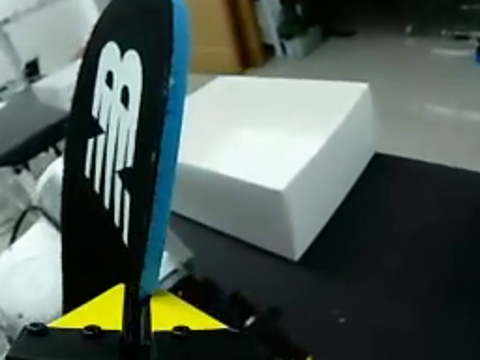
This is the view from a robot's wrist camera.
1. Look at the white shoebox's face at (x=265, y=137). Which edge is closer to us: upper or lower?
The lower edge.
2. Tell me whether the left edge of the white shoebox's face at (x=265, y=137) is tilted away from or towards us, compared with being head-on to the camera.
Away from us.
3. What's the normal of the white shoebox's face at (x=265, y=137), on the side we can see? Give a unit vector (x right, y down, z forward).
[-0.25, -0.79, -0.56]
